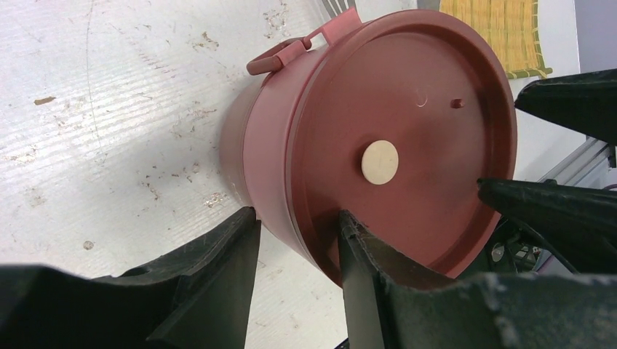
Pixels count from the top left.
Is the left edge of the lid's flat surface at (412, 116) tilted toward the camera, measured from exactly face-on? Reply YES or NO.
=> YES
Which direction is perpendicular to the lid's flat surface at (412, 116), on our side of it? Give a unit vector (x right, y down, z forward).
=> x=0.44, y=0.16, z=-0.88
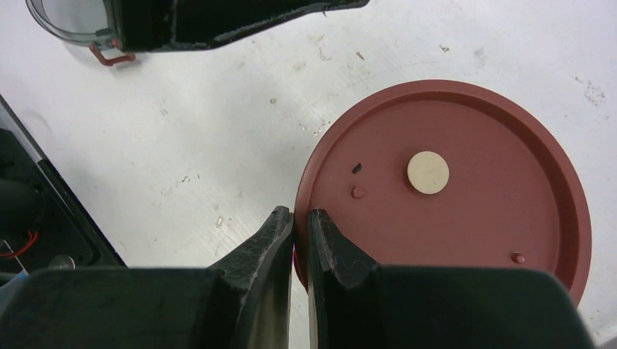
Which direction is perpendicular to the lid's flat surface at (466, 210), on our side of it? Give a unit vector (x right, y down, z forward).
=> x=0.03, y=-0.09, z=-1.00
